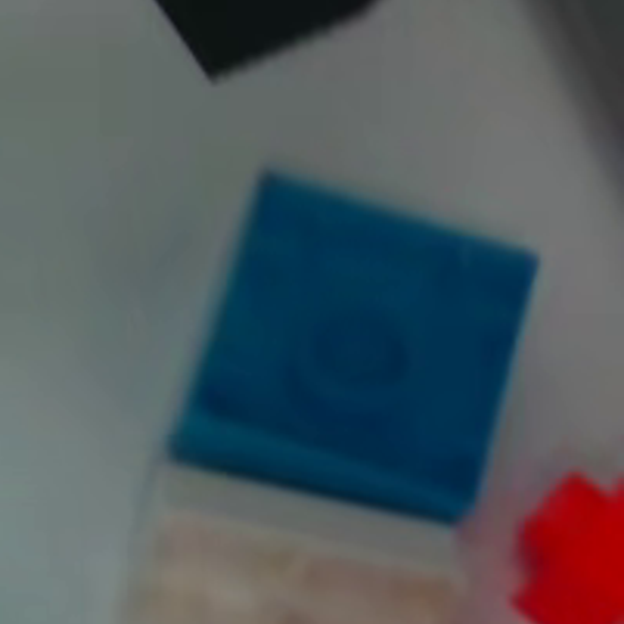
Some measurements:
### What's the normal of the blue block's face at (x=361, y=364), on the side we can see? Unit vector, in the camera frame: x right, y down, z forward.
x=0.30, y=-0.42, z=-0.85

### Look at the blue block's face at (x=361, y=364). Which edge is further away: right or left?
Right.

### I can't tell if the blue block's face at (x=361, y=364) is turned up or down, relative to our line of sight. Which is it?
Up.

